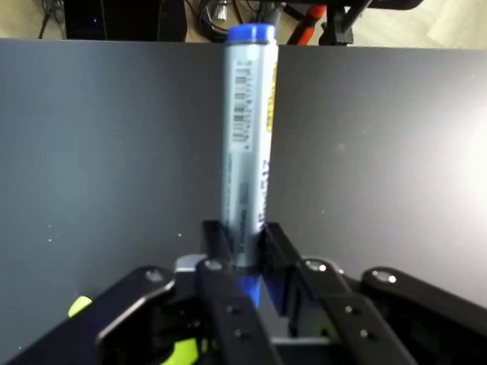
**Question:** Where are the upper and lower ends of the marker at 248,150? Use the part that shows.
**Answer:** 255,23 and 241,267

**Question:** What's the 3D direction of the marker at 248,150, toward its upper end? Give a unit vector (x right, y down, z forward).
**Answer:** [0.04, -0.95, -0.32]

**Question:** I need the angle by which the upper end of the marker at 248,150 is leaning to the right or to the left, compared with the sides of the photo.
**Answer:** right by 3 deg

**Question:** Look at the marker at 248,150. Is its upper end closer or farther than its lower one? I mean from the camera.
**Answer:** closer

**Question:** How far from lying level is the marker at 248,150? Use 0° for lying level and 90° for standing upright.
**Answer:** 35 deg

